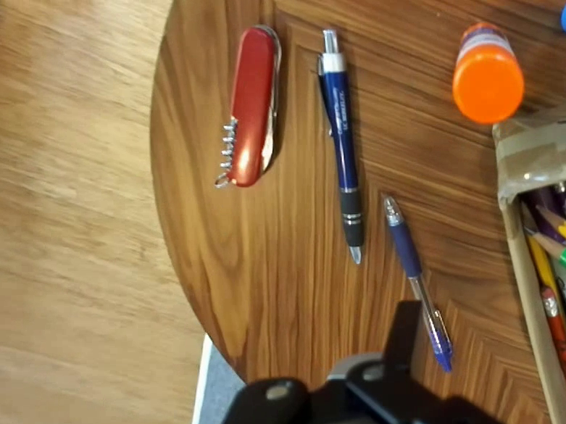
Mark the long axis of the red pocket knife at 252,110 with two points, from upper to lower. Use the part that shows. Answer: 262,24 and 242,191
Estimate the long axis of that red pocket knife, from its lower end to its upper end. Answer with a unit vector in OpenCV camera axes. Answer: (0.15, -0.87, -0.46)
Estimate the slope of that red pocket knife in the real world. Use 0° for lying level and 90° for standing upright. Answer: 1°
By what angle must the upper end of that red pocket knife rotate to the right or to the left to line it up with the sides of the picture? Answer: turn it 7° to the left
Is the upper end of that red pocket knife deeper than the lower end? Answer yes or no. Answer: no
